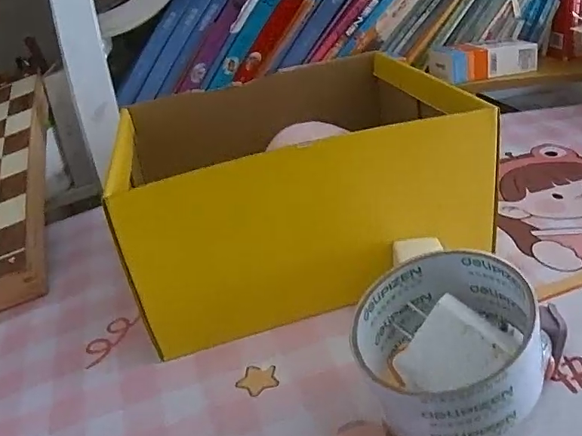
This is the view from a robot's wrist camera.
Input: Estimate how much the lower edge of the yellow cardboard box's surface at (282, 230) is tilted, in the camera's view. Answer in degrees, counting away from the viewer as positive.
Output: 27
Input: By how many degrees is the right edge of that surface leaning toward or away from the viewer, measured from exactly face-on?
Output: 14° away from the viewer
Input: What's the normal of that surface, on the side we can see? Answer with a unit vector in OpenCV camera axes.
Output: x=0.22, y=0.43, z=-0.87
